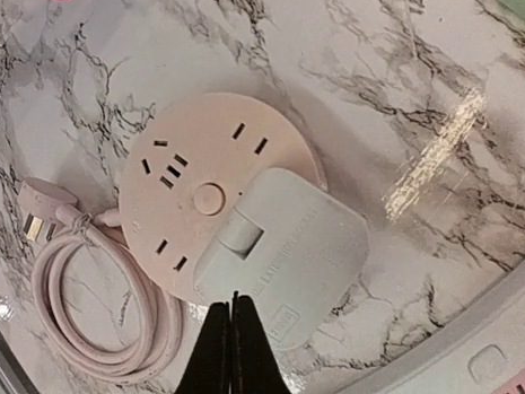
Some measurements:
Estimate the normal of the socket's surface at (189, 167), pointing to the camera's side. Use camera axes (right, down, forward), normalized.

[-0.26, -0.03, -0.97]

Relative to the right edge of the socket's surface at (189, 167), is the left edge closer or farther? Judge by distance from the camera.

Farther

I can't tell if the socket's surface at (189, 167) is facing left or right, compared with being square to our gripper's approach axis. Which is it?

Left

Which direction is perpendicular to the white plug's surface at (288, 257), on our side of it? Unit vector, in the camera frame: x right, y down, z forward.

[-0.26, -0.03, -0.96]

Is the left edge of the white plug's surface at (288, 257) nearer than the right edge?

No

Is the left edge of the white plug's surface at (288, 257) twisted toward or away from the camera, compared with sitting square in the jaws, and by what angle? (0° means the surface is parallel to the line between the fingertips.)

Away by 21 degrees

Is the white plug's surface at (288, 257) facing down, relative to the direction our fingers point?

No

